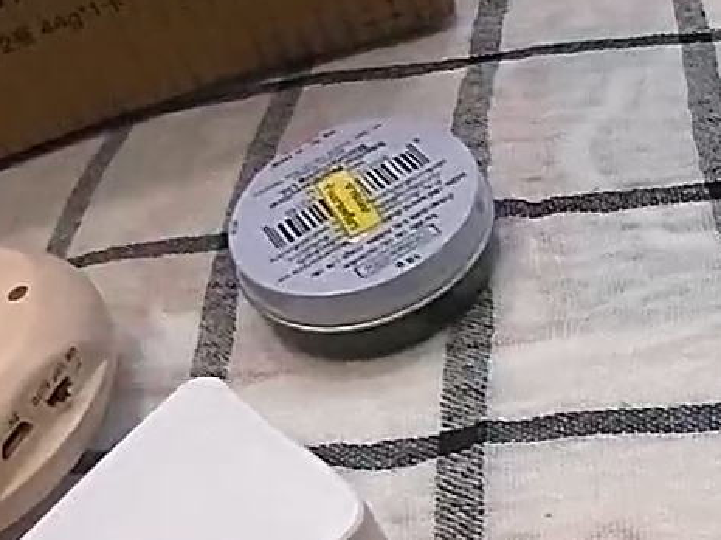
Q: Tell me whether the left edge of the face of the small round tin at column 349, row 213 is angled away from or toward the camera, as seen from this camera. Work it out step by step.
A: Normal (right, down, forward): (-0.27, -0.67, -0.69)
Result: Away from the camera
